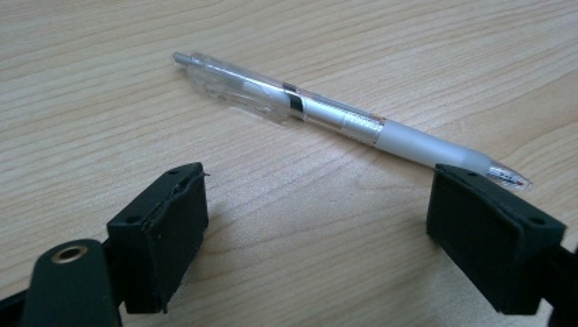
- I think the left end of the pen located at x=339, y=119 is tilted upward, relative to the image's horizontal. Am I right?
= yes
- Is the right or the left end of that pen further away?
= left
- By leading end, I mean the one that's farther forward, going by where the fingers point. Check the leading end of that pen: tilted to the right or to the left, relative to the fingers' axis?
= left
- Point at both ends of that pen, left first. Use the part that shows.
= x=171, y=64 and x=531, y=183
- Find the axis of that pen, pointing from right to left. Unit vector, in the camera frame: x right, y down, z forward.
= [-0.91, -0.34, 0.22]
